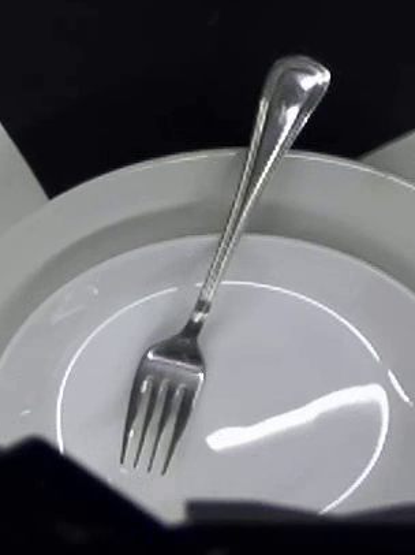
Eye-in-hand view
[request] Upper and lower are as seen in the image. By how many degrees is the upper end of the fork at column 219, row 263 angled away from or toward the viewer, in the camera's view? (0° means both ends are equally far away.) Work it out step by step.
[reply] Ends: upper column 306, row 57; lower column 132, row 470
Axis, lower to upper (right, down, forward): (0.31, -0.74, -0.60)
Result: Toward the viewer by 38 degrees
